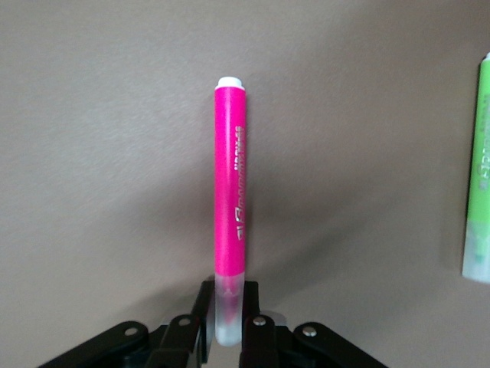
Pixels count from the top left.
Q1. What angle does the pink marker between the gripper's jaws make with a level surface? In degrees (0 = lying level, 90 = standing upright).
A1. 0°

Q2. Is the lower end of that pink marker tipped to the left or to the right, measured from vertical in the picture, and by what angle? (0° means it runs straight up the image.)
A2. Left by 1°

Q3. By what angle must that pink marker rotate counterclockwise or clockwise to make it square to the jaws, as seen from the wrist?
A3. Turn it CCW by 2°

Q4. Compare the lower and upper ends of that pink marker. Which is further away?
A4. Lower

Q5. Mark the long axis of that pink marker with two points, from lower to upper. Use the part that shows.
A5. x=229, y=345 and x=232, y=77

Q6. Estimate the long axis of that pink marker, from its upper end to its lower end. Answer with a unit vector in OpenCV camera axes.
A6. (-0.02, 0.99, 0.11)

